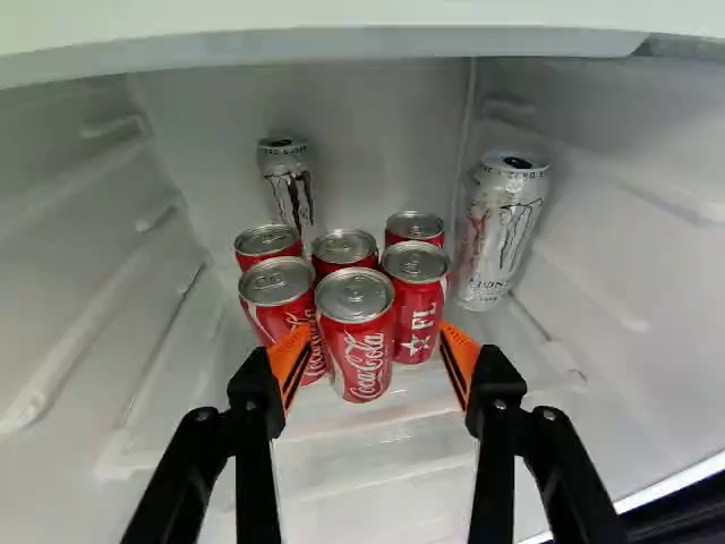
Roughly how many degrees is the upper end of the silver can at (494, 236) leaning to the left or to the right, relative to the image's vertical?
17 degrees right

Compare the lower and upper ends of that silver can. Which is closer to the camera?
upper

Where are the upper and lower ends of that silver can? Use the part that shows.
(520, 150) and (472, 310)

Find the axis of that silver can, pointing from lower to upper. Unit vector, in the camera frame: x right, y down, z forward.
x=-0.04, y=-0.81, z=-0.59

